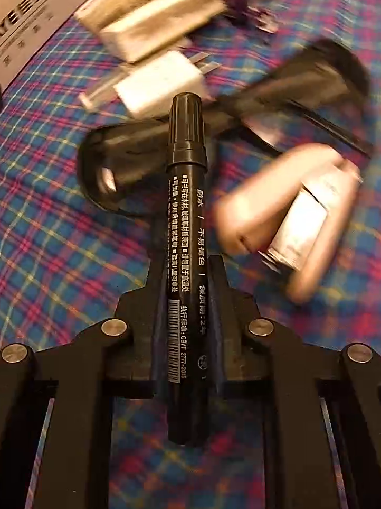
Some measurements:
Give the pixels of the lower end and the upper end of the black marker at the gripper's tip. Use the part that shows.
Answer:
(187, 444) and (187, 93)
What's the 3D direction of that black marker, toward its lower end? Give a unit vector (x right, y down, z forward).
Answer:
x=0.00, y=0.99, z=-0.15
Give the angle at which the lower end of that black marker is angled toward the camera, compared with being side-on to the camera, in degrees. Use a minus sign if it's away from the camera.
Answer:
8
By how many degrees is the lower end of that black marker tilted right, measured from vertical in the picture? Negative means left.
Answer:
0
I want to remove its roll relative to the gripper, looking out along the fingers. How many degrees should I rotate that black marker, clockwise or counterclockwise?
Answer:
0°
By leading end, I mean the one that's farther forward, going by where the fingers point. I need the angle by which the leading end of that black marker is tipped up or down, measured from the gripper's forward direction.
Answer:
up by 54°
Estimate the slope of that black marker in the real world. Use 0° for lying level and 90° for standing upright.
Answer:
8°
